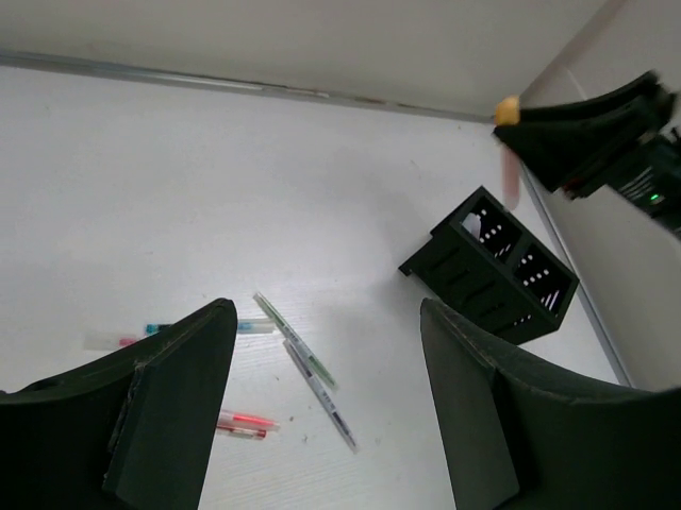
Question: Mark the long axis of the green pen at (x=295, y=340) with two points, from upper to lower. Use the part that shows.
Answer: (x=256, y=293) and (x=336, y=388)

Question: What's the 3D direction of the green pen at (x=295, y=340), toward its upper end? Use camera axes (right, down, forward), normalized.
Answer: (-0.66, -0.74, 0.12)

